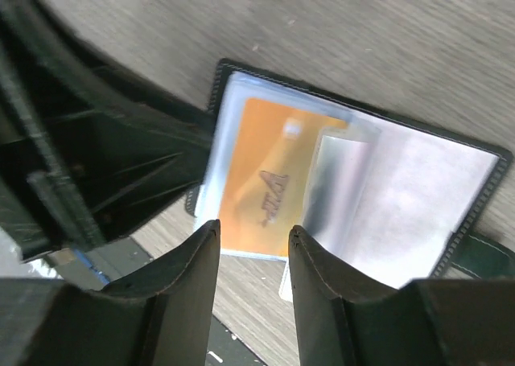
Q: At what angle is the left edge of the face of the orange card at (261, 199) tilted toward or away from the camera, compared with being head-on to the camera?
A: 7 deg away.
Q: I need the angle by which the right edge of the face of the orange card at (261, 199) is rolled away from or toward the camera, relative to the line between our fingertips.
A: 7 deg toward.
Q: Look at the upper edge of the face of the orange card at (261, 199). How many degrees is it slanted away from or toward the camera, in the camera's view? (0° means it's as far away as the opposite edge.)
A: 18 deg toward.
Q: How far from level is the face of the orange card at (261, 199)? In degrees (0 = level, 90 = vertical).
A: 17 deg.
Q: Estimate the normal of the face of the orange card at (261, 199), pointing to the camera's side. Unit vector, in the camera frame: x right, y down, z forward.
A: [-0.13, 0.25, -0.96]
